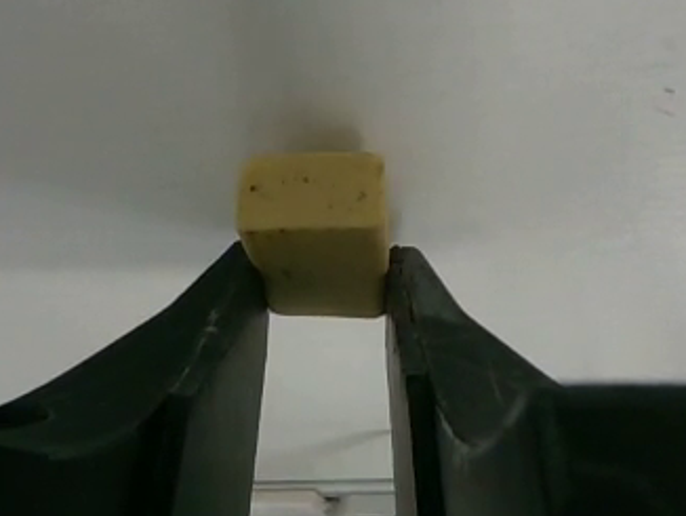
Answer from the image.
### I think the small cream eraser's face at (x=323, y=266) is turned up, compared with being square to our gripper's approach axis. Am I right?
nope

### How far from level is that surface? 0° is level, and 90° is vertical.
5°

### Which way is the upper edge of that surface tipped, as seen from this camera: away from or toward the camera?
toward the camera

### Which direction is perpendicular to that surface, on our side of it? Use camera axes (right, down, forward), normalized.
(-0.03, 0.91, -0.40)

